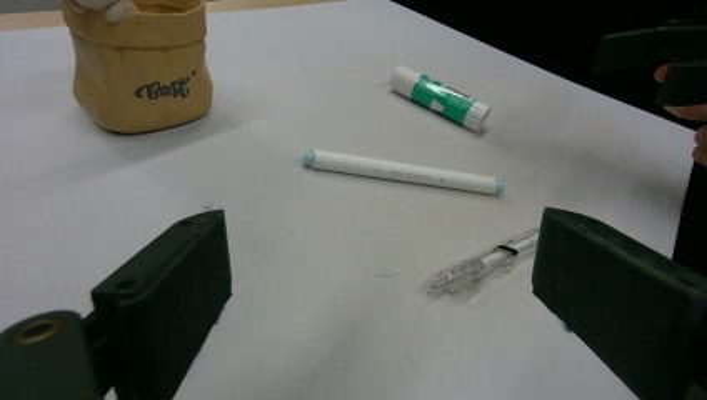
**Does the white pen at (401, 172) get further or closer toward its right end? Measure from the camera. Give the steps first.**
Ends: right (504, 187); left (304, 157)
Axis, left to right (right, down, forward): (0.98, 0.13, 0.15)
Result: Further

